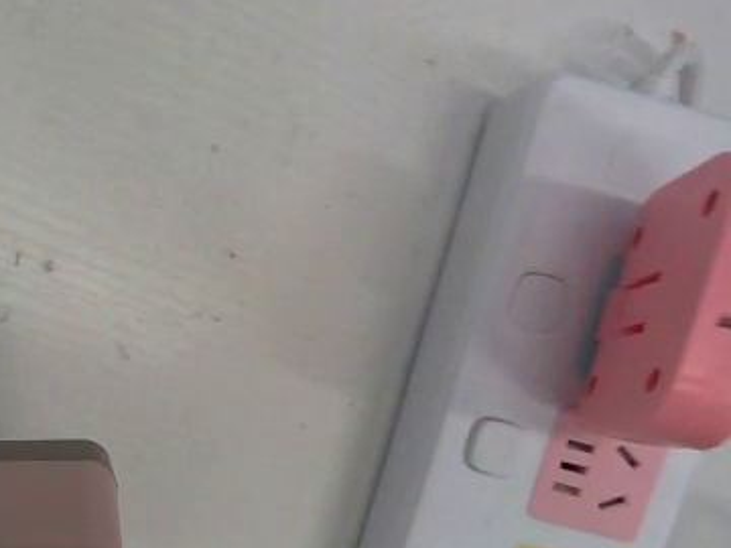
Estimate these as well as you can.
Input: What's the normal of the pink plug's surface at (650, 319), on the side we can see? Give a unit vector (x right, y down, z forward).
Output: x=-0.97, y=-0.23, z=-0.08
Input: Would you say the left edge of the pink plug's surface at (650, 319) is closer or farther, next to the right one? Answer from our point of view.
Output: farther
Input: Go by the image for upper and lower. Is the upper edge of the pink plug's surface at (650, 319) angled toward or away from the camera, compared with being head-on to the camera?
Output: away
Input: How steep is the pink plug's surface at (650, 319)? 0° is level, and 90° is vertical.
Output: 55°
